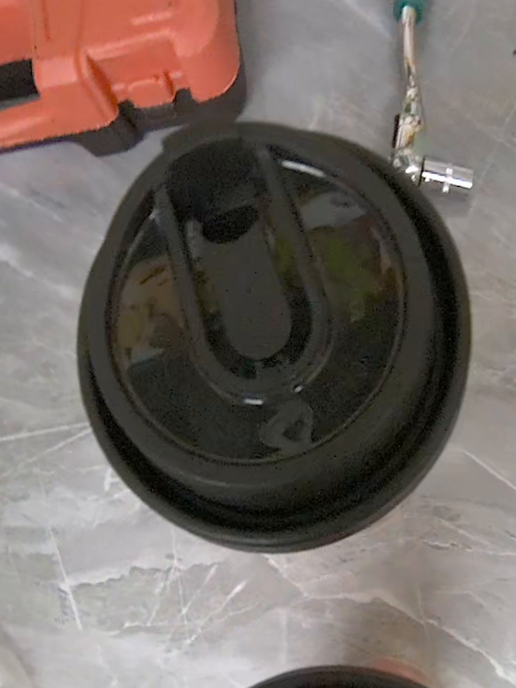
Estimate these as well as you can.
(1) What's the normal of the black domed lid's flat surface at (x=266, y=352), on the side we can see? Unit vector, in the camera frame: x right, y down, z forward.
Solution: (-0.25, -0.34, -0.91)
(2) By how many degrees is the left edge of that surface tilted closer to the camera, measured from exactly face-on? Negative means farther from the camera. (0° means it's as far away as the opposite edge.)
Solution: -14
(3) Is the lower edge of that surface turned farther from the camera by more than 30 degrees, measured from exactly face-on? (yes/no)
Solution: No
